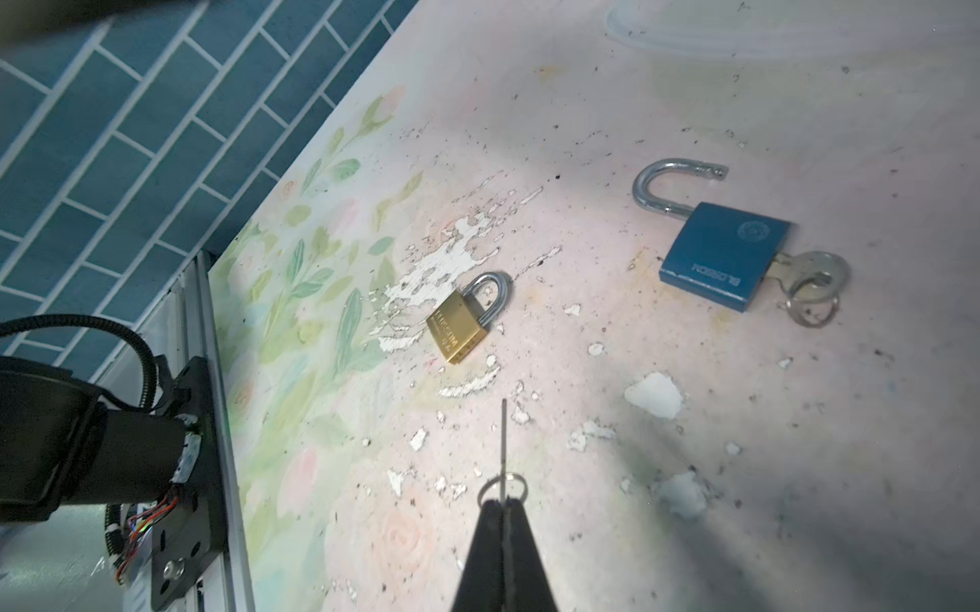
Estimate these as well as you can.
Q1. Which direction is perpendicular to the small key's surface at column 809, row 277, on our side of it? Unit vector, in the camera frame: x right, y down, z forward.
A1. (-0.51, -0.36, -0.78)

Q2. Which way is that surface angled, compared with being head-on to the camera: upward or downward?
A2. upward

